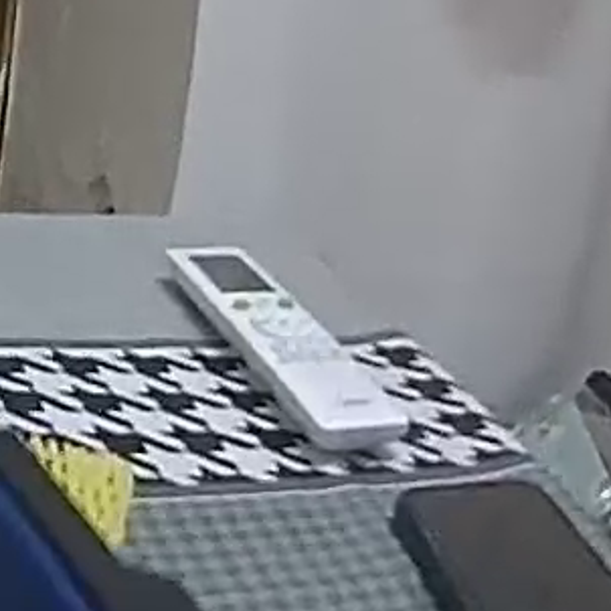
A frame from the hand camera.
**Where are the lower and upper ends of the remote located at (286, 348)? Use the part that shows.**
(388, 458) and (179, 239)

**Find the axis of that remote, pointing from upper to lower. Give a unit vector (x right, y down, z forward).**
(0.50, 0.43, -0.75)

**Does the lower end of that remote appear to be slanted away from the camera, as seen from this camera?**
no

